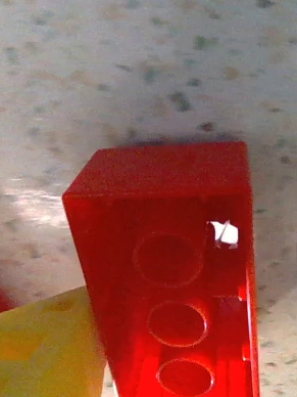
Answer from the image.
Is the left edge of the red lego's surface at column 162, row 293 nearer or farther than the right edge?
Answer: Farther
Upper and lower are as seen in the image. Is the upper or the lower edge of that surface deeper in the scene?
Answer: Lower
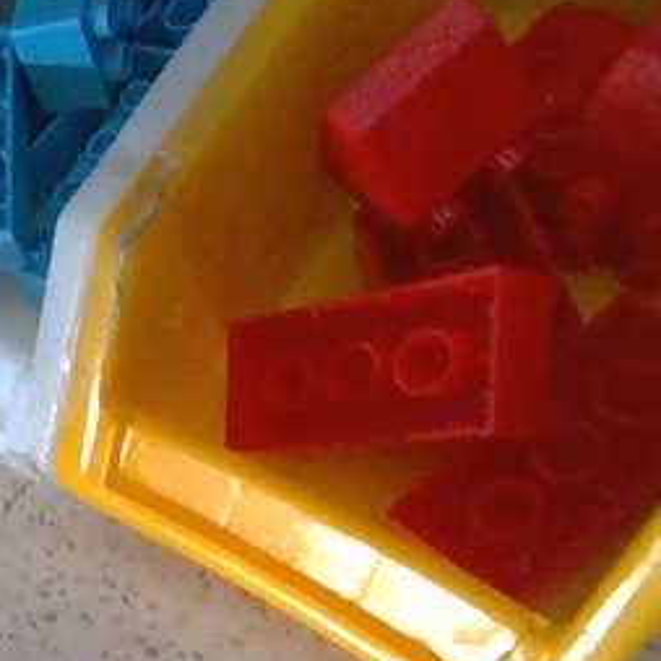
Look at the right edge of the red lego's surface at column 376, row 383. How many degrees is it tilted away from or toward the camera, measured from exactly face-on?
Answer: 32° toward
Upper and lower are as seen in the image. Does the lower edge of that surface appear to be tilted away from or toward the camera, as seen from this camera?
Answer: Toward
